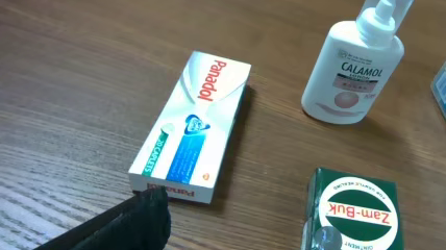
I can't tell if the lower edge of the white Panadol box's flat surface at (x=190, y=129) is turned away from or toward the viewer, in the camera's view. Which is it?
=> Toward
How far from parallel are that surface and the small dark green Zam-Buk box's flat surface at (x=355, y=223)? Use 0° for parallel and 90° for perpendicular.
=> 1°
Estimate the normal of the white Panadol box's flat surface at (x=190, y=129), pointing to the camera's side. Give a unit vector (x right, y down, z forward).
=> (0.05, -0.59, -0.81)
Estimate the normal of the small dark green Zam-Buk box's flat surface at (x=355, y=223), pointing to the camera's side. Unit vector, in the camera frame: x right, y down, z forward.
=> (0.03, -0.59, -0.81)
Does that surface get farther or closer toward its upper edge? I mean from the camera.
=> Farther
